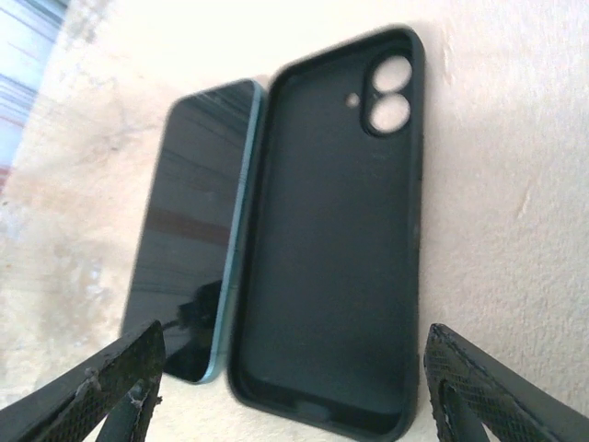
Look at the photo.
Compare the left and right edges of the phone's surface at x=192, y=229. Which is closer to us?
The right edge.
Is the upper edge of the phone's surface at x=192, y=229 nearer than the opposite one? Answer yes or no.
No.
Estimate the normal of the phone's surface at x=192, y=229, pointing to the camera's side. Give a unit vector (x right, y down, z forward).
[-0.54, -0.25, -0.80]
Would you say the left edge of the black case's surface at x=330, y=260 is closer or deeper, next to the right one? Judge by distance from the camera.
Deeper.
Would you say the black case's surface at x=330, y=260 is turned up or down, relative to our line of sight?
Up.
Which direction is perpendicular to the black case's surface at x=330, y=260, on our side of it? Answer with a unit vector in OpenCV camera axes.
[-0.52, -0.26, -0.81]
